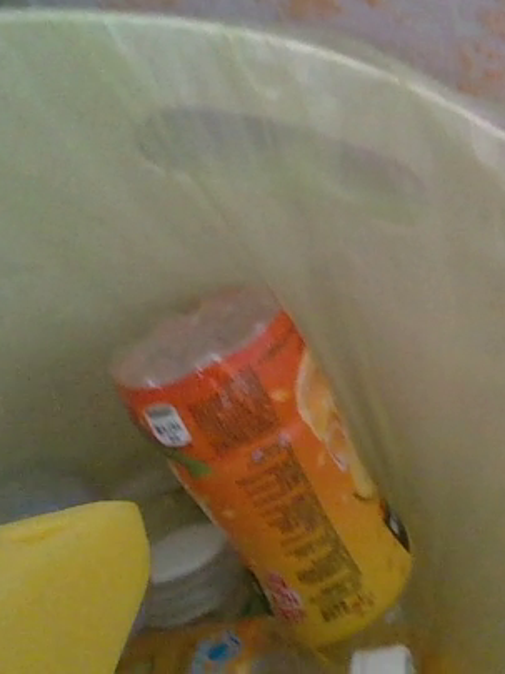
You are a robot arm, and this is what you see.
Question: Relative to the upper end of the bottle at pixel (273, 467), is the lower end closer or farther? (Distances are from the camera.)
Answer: farther

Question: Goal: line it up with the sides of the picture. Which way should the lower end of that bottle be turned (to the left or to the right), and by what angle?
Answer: turn it to the left by 32 deg

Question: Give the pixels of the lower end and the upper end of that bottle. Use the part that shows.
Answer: (374, 625) and (177, 314)

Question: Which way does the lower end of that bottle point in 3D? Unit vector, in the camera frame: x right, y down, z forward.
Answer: [0.46, 0.81, 0.38]

